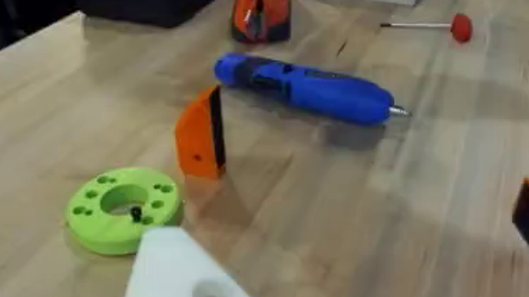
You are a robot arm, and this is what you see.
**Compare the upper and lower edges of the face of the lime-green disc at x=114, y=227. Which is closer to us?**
the lower edge

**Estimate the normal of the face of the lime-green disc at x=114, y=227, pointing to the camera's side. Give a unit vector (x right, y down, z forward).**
[-0.03, -0.80, -0.60]

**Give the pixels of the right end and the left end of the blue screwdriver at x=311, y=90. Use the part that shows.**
x=408, y=116 and x=215, y=64

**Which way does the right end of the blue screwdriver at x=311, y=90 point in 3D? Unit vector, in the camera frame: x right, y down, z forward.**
[0.84, 0.28, -0.46]

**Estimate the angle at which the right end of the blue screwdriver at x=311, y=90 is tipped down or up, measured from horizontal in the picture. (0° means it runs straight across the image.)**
15 deg down

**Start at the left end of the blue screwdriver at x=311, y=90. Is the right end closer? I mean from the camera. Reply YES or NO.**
YES

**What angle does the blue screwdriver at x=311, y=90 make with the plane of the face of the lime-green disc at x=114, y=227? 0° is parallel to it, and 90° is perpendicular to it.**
1 deg

